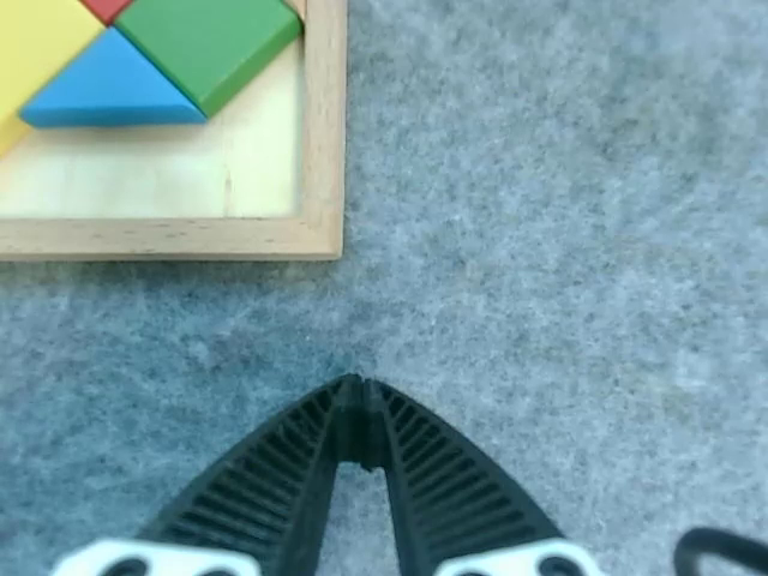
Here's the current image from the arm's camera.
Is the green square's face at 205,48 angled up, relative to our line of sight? Yes.
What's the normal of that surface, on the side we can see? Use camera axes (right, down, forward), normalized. [-0.06, -0.14, -0.99]
